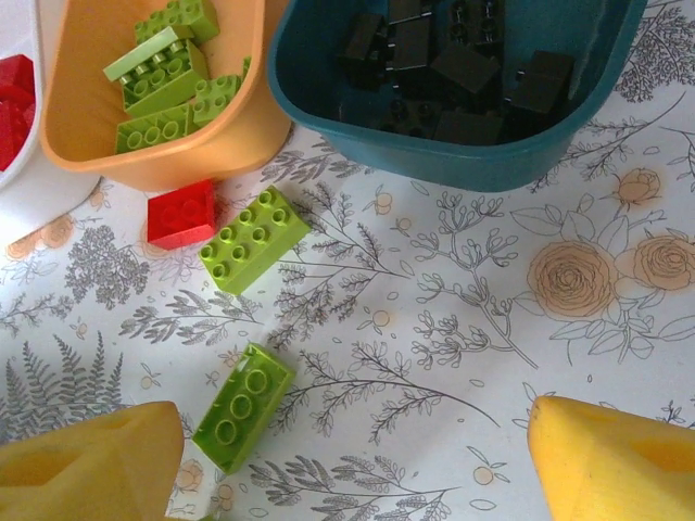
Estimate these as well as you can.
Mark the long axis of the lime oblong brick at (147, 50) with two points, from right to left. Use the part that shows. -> (187, 24) and (106, 76)
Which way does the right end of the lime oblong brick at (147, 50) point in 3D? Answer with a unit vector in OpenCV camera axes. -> x=0.89, y=-0.40, z=-0.22
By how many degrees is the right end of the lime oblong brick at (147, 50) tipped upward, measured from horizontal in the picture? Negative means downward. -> 33
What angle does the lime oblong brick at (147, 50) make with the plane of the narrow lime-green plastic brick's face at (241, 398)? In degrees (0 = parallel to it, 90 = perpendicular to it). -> 1°.
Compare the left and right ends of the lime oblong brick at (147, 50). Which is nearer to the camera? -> The right end.
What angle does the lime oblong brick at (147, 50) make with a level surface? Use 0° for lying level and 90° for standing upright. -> 1°.
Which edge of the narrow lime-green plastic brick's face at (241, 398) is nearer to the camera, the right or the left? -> The right edge.
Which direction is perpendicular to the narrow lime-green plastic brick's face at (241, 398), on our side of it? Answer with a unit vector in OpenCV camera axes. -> x=-0.32, y=-0.26, z=-0.91
